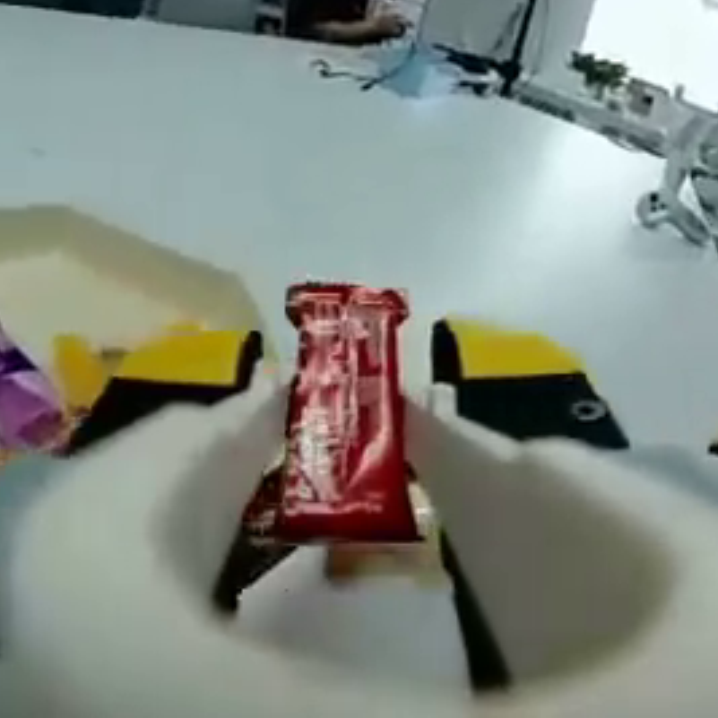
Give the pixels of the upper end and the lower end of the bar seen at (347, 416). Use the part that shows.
(353, 284) and (341, 544)

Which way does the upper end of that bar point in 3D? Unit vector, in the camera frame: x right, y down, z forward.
x=0.02, y=-0.83, z=0.55

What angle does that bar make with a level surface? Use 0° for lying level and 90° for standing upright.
19°

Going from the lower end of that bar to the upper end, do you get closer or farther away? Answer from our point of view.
farther away

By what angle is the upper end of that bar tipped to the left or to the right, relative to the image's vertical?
3° to the right

